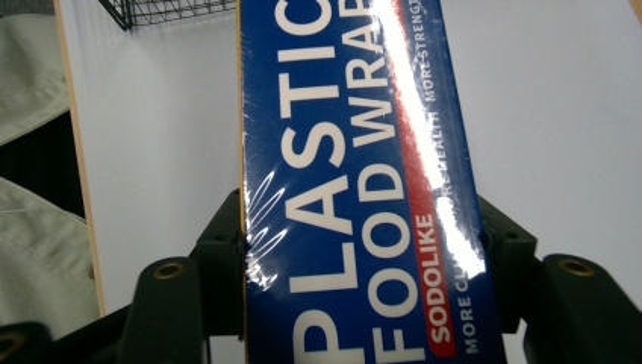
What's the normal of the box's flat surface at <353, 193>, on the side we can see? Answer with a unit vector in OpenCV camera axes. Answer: [-0.02, -0.25, -0.97]
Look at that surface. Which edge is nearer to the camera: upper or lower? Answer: the lower edge
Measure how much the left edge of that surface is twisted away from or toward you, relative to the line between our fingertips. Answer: 2 deg away from me
